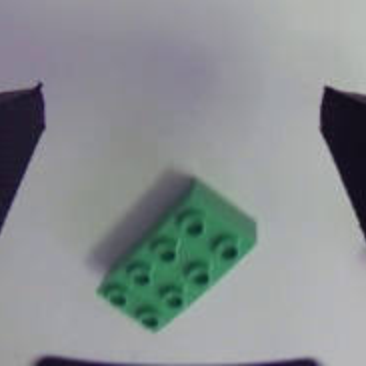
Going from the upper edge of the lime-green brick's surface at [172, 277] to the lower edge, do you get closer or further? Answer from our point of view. further
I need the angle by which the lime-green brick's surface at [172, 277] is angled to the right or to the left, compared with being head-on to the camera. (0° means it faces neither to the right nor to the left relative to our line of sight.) 10° left
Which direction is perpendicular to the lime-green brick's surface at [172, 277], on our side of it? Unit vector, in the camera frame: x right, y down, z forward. (-0.14, 0.26, -0.96)
